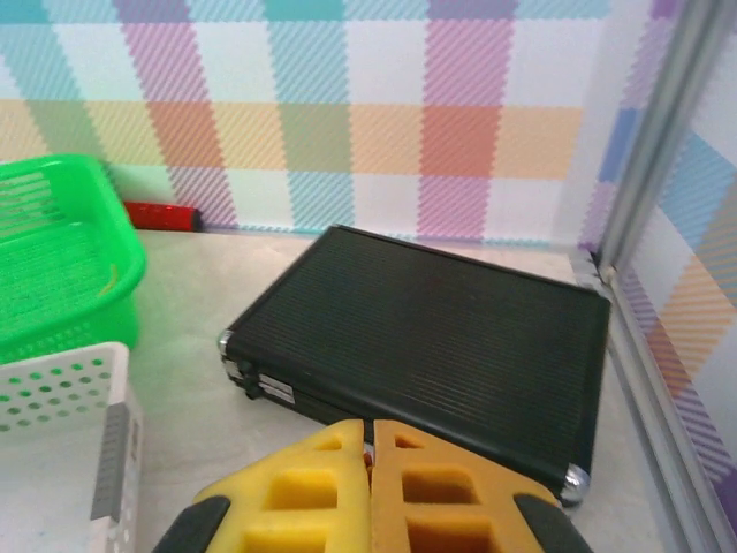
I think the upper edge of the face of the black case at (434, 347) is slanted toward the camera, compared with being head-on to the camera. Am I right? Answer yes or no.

No.

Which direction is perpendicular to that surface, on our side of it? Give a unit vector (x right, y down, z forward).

x=-0.03, y=-0.77, z=-0.63

